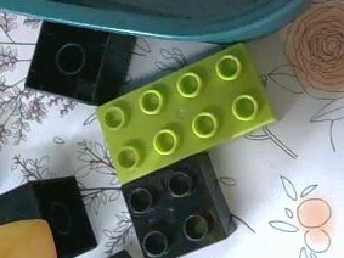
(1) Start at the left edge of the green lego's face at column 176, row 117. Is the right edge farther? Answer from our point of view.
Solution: No.
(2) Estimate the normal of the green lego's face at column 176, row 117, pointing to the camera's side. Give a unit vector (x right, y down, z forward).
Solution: (-0.32, -0.02, -0.95)
